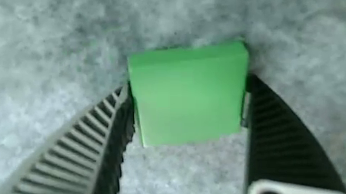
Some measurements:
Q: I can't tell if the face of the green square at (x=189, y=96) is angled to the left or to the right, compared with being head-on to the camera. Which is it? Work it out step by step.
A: Normal (right, down, forward): (0.11, 0.63, -0.77)
Result: right
